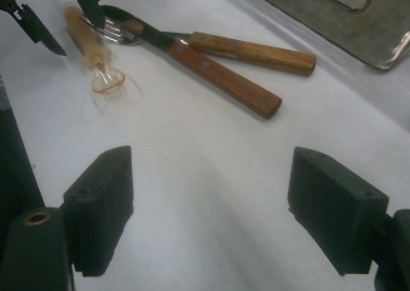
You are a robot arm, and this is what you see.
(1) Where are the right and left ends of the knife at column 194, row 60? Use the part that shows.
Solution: column 276, row 110 and column 103, row 5
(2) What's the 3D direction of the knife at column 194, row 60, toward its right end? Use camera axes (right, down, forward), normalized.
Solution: (0.73, 0.57, -0.38)
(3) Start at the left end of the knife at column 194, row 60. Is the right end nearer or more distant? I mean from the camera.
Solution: nearer
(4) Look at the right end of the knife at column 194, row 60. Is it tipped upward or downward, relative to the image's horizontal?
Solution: down
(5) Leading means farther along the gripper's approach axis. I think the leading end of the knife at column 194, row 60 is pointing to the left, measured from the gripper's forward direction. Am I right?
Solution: yes
